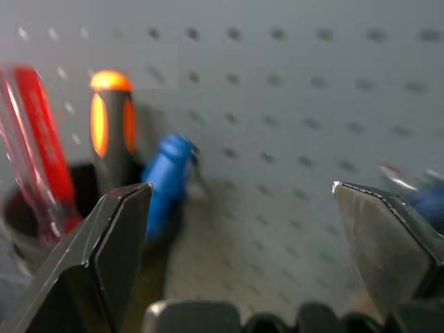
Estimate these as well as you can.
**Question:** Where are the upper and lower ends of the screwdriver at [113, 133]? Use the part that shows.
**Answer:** [113, 70] and [113, 194]

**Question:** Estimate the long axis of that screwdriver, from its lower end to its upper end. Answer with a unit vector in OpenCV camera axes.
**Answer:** x=0.03, y=-1.00, z=-0.09

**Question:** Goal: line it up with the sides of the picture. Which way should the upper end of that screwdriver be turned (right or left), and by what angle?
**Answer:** 0°

